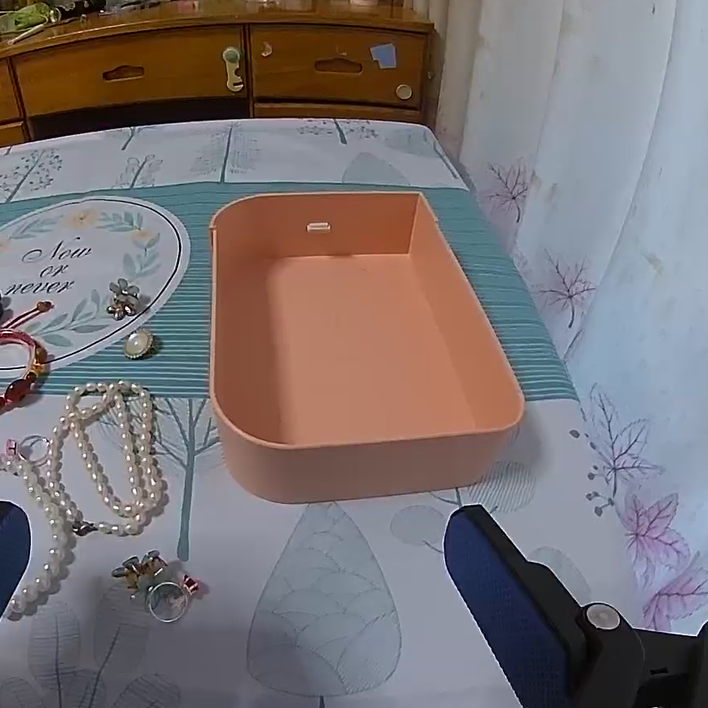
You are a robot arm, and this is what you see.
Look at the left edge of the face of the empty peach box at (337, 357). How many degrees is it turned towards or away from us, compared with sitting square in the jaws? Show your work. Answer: Normal (right, down, forward): (0.12, -0.68, -0.72)
Line between the fingertips: (0.97, 0.01, 0.23)
Result: away from us by 3 degrees
